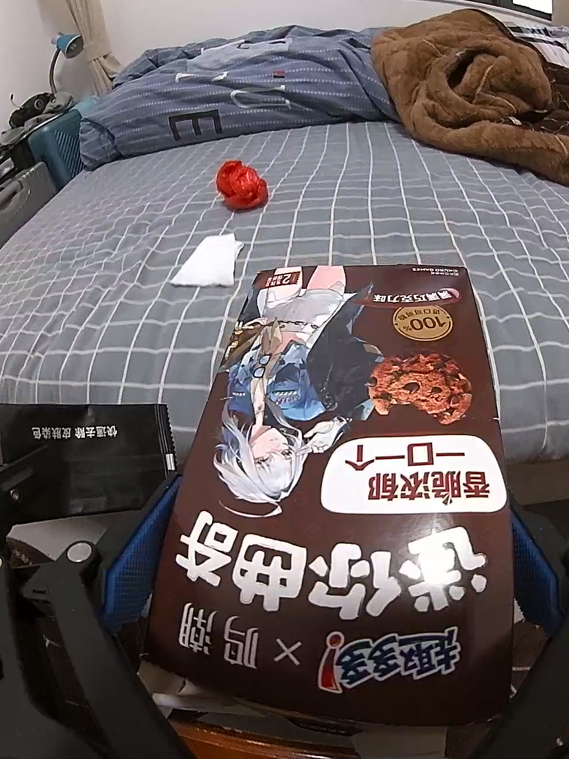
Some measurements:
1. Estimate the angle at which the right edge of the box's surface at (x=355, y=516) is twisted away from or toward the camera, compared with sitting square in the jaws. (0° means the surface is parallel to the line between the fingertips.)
9 degrees toward
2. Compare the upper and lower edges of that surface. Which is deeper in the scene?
upper
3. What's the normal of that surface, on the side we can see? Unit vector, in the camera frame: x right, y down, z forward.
(-0.26, -0.61, -0.74)
